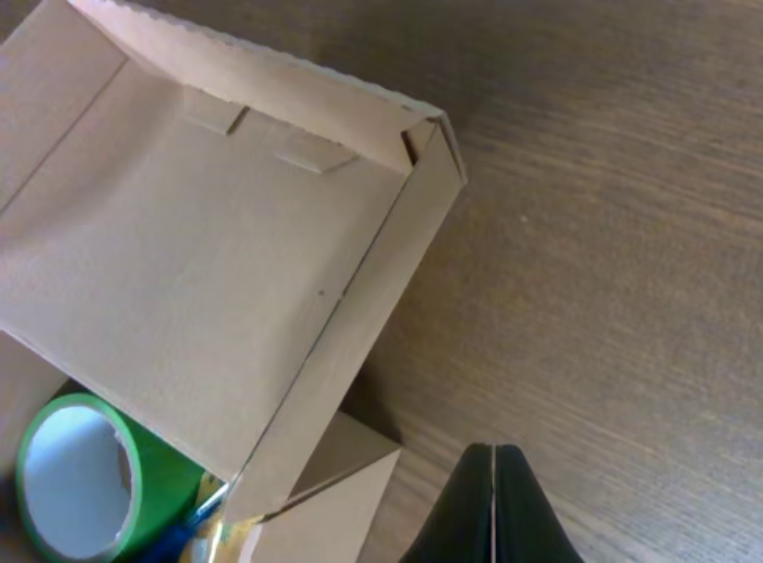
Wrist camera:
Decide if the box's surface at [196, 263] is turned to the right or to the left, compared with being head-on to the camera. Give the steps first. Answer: Normal (right, down, forward): (-0.34, -0.29, -0.89)
Result: To the left.
